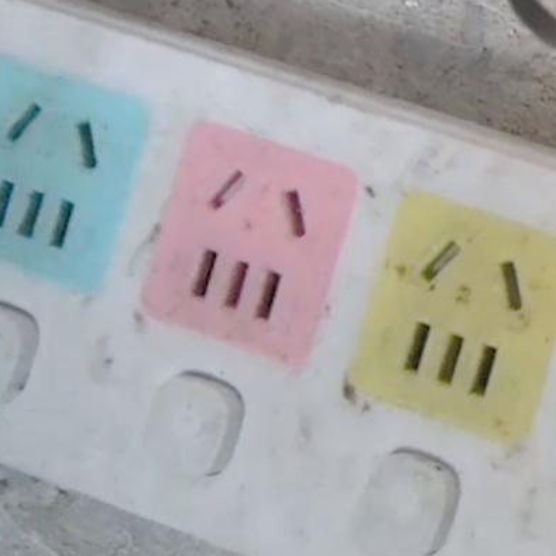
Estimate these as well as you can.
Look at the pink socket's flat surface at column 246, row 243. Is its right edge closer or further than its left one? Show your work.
Normal (right, down, forward): (-0.63, 0.00, -0.78)
Result: Closer.
